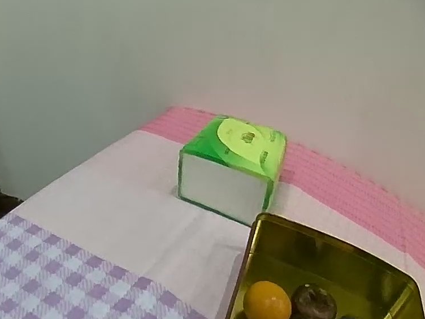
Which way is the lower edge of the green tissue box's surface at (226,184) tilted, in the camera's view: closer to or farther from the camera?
farther

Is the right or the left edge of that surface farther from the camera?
left

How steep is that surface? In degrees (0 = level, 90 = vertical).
85 degrees

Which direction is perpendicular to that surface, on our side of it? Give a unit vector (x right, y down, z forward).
x=-0.29, y=0.34, z=-0.90

